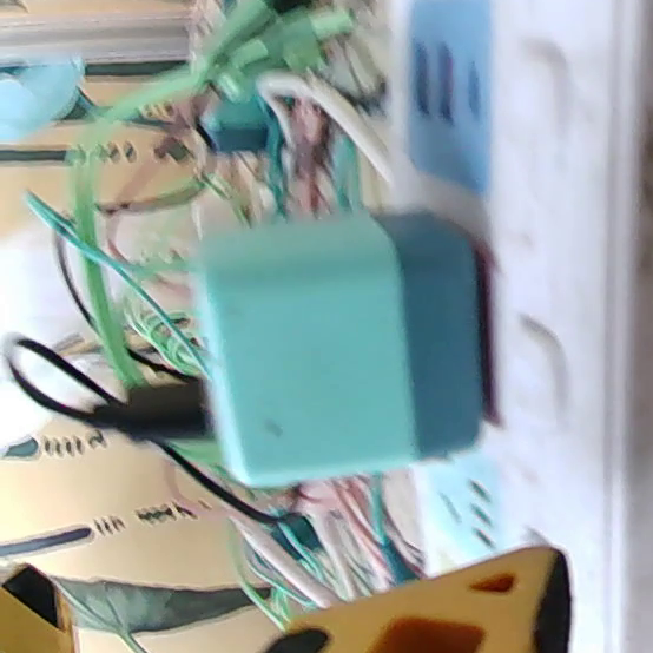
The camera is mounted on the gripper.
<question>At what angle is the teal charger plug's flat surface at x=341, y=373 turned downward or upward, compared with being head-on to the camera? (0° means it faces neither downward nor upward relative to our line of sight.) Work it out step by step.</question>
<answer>Normal (right, down, forward): x=0.14, y=0.36, z=-0.92
Result: down by 24°</answer>
